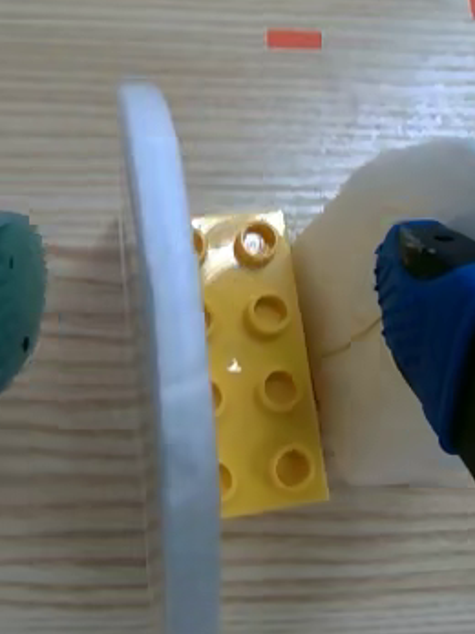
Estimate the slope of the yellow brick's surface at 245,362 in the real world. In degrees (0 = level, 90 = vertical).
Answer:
4 degrees
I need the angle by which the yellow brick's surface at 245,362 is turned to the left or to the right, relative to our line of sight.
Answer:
to the right by 10 degrees
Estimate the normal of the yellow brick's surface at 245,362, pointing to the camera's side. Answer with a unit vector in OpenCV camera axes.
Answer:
x=0.17, y=-0.18, z=-0.97
